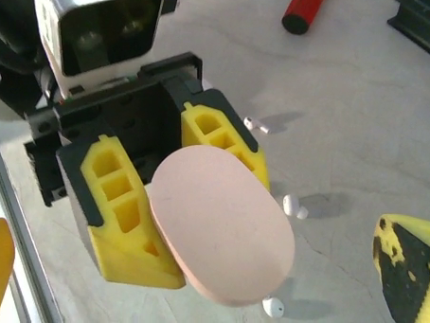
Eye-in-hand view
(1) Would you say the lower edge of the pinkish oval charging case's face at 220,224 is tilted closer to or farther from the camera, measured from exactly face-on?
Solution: closer
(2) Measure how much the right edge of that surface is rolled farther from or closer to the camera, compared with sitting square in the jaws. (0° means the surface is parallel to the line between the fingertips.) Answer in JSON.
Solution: {"direction": "farther", "degrees": 5}
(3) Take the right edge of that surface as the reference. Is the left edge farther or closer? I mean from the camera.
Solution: closer
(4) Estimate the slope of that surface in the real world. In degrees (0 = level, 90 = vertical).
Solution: 15°
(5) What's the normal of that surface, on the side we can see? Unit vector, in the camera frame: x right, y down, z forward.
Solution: x=0.13, y=-0.41, z=-0.90
